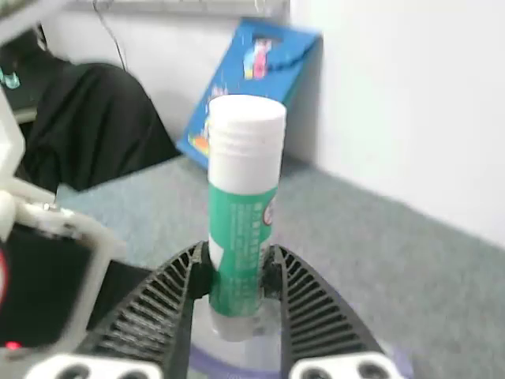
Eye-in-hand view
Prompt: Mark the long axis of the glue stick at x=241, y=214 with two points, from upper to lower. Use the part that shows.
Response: x=247, y=95 and x=234, y=340

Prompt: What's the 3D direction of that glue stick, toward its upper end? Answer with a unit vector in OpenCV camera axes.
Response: (0.06, -0.88, -0.47)

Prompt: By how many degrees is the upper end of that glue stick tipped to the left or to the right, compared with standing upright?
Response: to the right by 8°

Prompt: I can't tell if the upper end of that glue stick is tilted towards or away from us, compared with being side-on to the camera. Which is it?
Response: towards us

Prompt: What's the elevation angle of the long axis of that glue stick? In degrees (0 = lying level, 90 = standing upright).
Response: 82°

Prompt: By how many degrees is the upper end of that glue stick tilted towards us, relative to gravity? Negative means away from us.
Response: -3

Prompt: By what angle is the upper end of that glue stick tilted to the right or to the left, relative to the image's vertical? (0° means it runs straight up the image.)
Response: to the right by 3°

